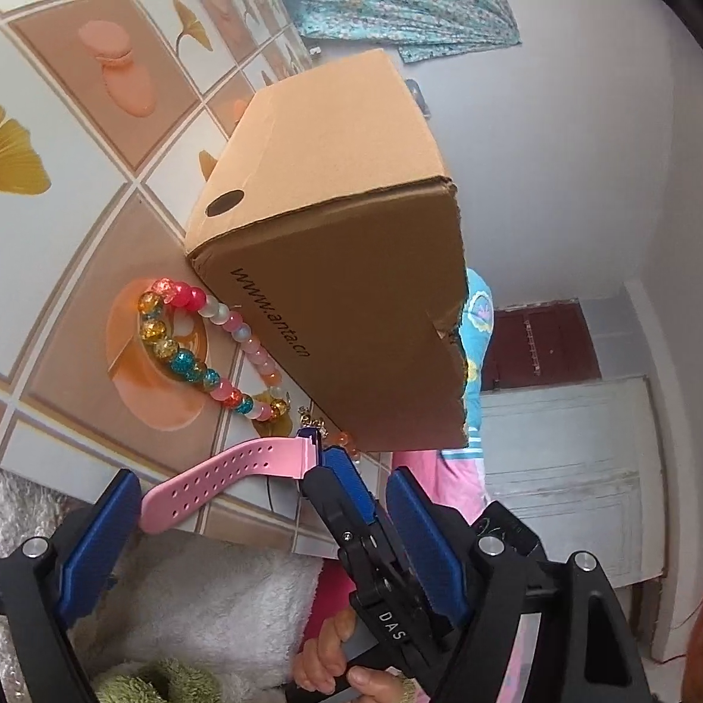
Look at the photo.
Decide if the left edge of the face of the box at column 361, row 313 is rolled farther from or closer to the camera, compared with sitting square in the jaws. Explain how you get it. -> Normal (right, down, forward): [-0.04, 0.86, -0.51]
Line between the fingertips: [0.97, 0.02, 0.24]
Result: Farther
